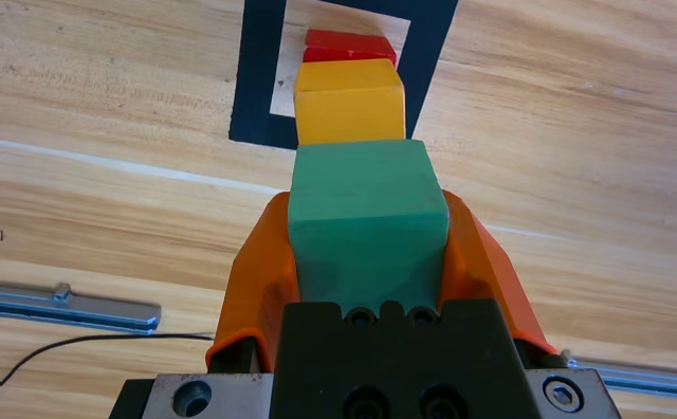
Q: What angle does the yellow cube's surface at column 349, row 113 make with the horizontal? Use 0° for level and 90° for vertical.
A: 2 degrees.
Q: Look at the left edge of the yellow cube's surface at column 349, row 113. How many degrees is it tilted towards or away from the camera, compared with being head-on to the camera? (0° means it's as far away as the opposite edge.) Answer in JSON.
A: {"direction": "towards", "degrees": 3}
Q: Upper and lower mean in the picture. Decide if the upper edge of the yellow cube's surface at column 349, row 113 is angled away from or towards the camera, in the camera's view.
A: Towards.
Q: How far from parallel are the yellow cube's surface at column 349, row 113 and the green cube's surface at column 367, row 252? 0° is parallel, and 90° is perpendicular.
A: 4 degrees.
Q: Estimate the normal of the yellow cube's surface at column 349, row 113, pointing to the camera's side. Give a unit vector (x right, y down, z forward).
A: (0.03, 0.53, -0.85)
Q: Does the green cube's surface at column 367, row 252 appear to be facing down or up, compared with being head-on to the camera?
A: Down.
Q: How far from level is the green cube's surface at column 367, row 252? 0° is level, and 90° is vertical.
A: 3 degrees.
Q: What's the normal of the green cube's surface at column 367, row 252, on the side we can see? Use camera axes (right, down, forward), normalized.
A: (0.01, 0.59, -0.81)
